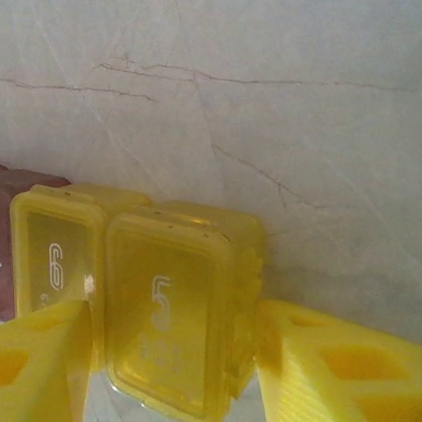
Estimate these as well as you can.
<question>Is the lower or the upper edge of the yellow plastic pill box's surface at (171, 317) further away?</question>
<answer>lower</answer>
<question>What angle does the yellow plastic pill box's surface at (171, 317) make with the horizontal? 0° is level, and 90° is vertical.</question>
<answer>3°</answer>
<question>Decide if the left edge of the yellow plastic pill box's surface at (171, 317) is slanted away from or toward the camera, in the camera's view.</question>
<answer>away</answer>
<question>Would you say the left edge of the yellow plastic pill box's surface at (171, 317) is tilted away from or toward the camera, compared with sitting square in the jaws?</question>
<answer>away</answer>
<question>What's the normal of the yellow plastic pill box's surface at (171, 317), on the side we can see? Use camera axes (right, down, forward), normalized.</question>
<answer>[-0.41, 0.22, -0.89]</answer>
